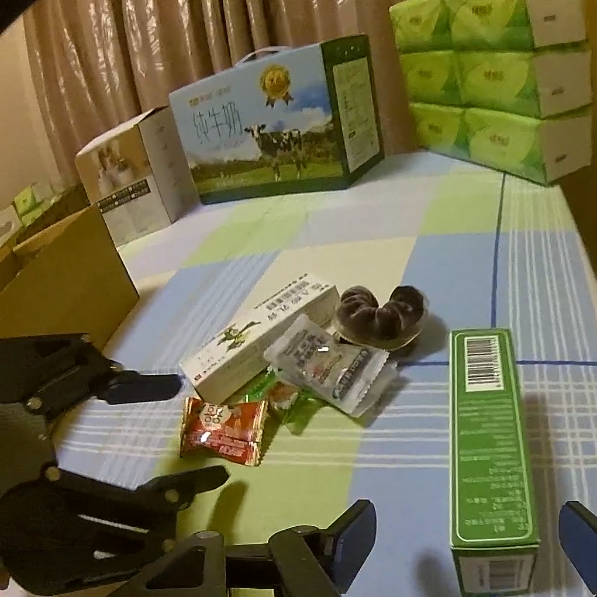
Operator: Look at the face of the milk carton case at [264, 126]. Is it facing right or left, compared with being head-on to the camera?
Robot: Left
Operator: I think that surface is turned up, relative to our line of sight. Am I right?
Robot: No
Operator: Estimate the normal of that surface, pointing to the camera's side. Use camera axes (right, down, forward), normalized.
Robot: (-0.48, 0.58, -0.65)
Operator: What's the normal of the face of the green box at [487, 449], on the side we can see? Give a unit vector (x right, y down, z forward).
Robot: (-0.31, -0.82, -0.49)
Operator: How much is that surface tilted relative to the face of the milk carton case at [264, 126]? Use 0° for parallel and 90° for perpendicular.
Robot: 89 degrees
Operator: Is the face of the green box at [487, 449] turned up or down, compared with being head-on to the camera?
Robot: Up
